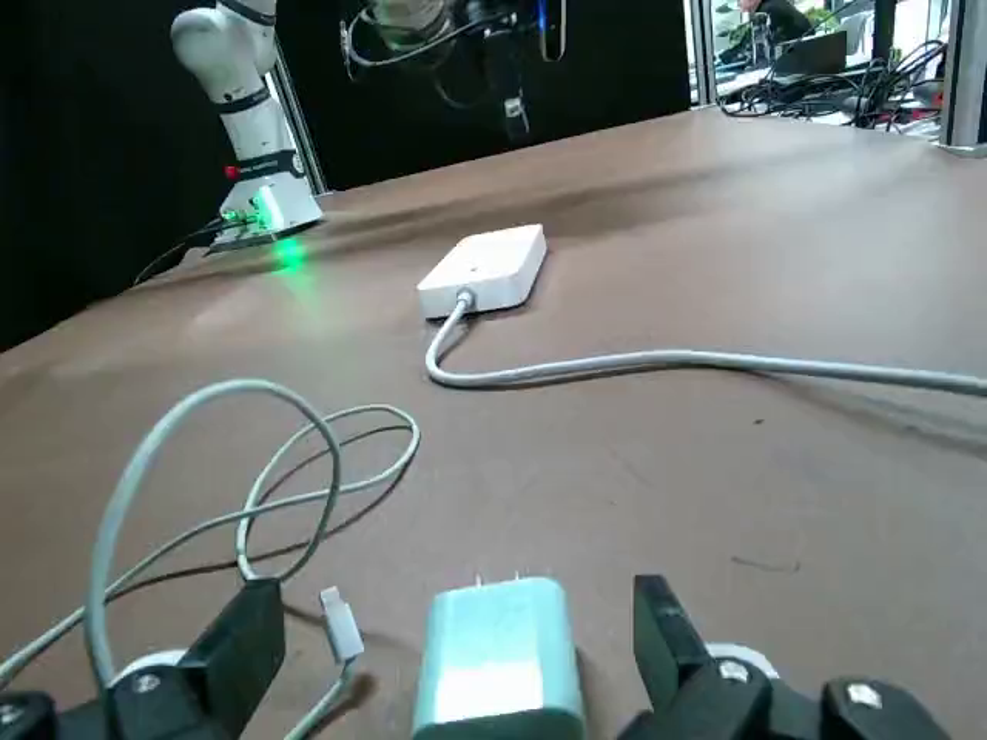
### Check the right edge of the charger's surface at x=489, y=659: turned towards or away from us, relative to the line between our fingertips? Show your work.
Normal (right, down, forward): [-0.20, -0.88, -0.44]
Line between the fingertips: [1.00, -0.01, -0.01]
Result: Towards us.

